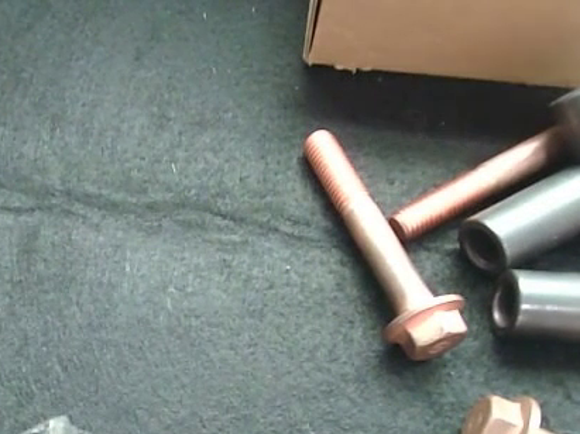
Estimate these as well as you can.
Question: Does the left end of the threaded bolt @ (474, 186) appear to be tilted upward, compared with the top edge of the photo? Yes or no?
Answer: no

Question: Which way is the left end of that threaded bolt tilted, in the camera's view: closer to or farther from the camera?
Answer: closer

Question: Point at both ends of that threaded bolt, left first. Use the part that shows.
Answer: (394, 231) and (563, 136)

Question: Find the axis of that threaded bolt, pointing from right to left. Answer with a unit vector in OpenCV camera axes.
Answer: [-0.83, 0.45, -0.33]

